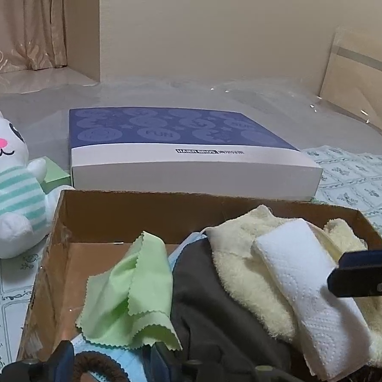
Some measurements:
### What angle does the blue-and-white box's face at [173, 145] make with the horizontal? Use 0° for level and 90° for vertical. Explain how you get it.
Normal (right, down, forward): x=0.14, y=-0.87, z=-0.47
Up: x=0.15, y=-0.86, z=-0.48
Result: 1 degree

